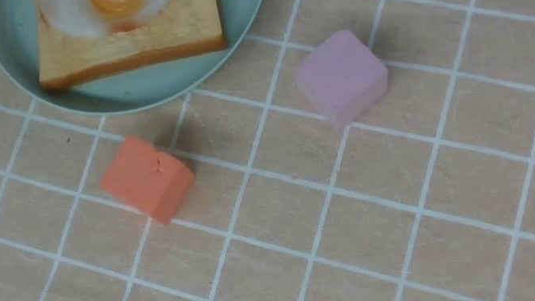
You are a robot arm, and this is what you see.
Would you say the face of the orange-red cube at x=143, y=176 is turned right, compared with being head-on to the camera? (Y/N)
N
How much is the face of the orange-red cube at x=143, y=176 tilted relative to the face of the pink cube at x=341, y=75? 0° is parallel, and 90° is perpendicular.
2°
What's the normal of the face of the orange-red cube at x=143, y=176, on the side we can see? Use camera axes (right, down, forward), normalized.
x=-0.16, y=-0.24, z=-0.96
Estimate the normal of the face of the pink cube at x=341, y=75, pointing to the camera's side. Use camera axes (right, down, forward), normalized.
x=-0.13, y=-0.27, z=-0.95
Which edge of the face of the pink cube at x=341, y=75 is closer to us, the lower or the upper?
the lower edge
